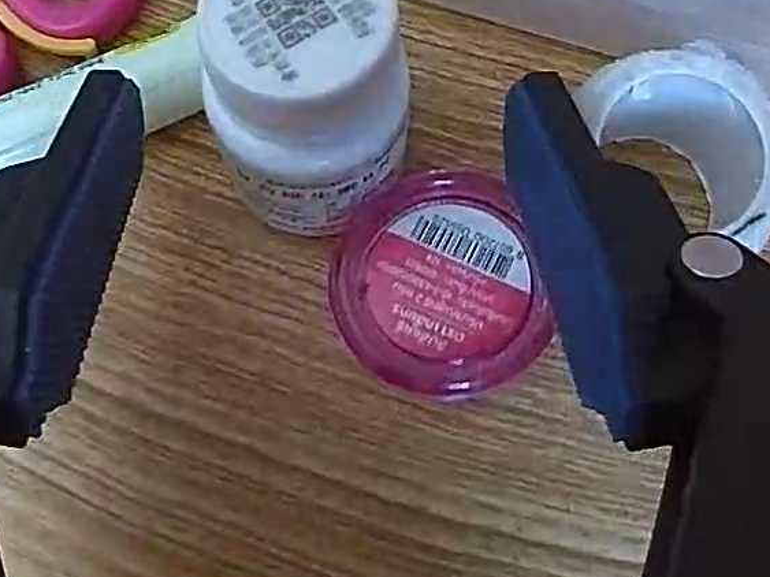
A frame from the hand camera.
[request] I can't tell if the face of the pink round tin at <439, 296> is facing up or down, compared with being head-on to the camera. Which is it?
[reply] Up
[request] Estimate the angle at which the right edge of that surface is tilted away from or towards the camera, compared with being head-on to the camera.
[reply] 3 deg away
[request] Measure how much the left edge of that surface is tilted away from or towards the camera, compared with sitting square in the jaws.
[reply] 5 deg away
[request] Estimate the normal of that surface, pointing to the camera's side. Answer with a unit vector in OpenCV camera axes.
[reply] [-0.01, -0.20, -0.98]
